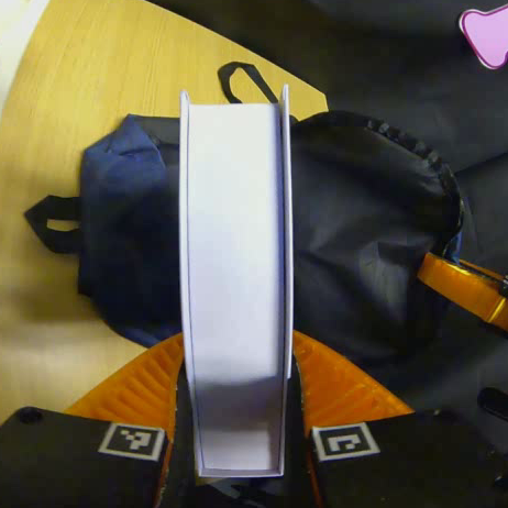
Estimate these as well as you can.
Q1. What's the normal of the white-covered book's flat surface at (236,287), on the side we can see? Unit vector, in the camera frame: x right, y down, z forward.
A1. x=0.06, y=0.09, z=-0.99

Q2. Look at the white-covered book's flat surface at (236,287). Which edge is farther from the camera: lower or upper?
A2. The lower edge

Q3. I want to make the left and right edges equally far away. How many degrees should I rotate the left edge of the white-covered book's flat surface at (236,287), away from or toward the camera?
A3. 0°

